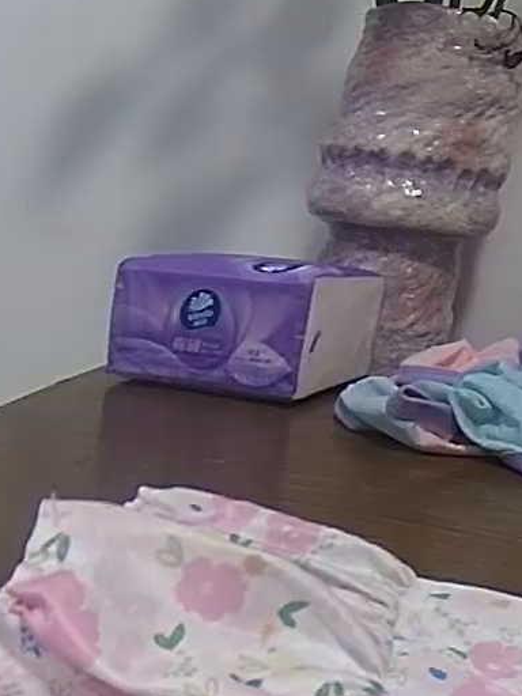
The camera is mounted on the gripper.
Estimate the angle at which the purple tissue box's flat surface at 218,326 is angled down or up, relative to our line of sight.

down by 5°

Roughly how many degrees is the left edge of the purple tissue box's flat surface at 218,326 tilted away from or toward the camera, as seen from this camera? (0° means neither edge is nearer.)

away from the camera by 32°

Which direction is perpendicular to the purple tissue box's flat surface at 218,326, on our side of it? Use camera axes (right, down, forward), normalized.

(-0.49, 0.09, -0.87)

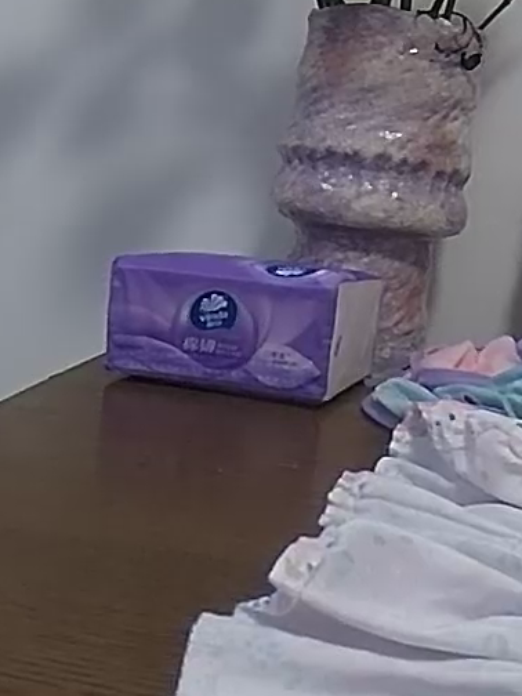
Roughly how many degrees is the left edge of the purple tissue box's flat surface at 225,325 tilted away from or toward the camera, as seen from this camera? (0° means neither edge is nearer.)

away from the camera by 21°

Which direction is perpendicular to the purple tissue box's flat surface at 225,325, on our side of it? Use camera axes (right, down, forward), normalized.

(-0.32, 0.10, -0.94)

